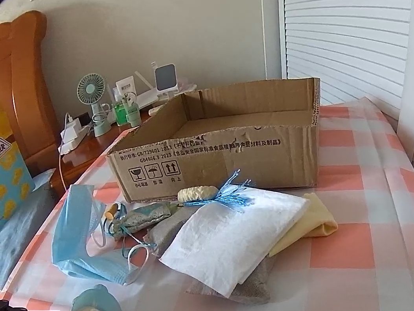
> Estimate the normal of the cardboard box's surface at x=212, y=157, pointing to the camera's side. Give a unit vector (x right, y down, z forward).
[-0.28, 0.48, -0.83]
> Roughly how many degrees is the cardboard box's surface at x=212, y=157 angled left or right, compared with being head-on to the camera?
Left by 17°.
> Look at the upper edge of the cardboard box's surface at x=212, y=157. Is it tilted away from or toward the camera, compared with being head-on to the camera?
Toward the camera.
